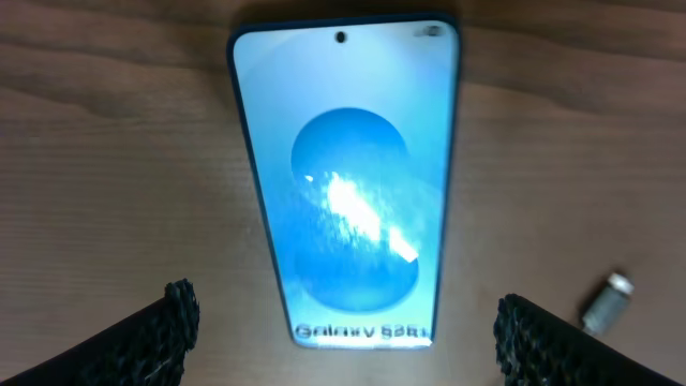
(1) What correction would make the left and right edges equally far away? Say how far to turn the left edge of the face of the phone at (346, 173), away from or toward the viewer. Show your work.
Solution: Normal (right, down, forward): (-0.05, 0.49, -0.87)
Result: Turn it toward the viewer by 3°
